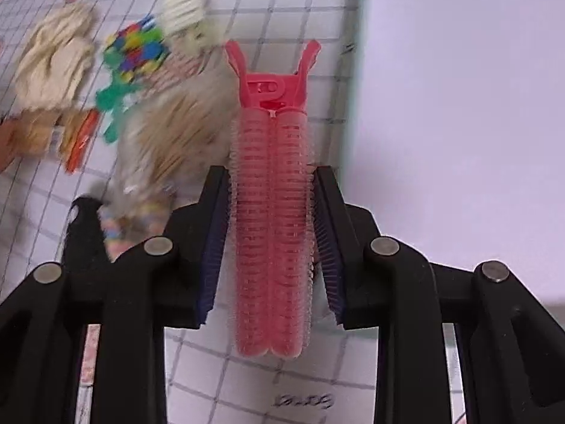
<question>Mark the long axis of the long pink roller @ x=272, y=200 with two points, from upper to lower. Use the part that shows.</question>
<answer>x=274, y=41 and x=270, y=357</answer>
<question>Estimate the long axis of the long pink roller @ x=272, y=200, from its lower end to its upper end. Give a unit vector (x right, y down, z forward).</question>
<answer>(0.01, -1.00, -0.09)</answer>
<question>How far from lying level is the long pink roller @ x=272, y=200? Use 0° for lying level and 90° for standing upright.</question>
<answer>17°.</answer>
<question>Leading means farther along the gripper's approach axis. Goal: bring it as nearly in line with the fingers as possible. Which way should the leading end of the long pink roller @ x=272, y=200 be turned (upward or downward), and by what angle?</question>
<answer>Turn it 60° down.</answer>
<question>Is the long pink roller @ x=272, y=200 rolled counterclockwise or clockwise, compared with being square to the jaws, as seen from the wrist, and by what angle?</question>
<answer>1° CW.</answer>
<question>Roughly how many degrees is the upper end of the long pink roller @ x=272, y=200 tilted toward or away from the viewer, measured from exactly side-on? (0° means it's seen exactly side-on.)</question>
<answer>4° toward.</answer>
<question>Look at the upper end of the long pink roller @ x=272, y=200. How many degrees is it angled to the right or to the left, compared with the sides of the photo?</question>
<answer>1° right.</answer>
